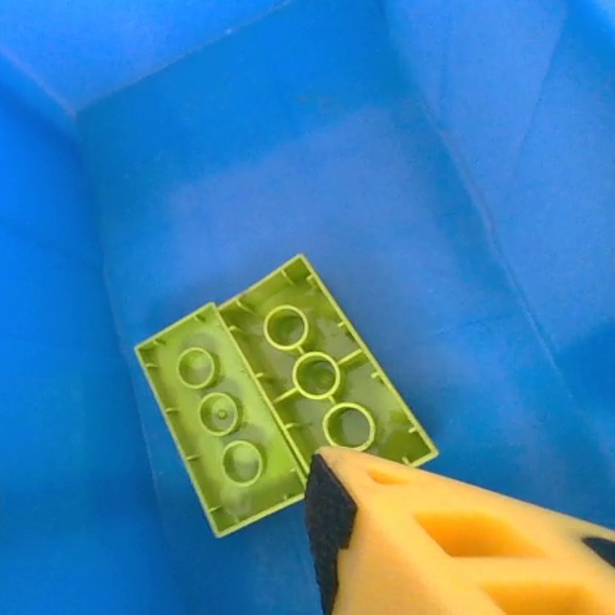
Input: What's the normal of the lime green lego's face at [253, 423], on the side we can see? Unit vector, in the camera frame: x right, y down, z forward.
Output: (-0.15, -0.24, -0.96)
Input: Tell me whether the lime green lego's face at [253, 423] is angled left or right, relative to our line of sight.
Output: Left.
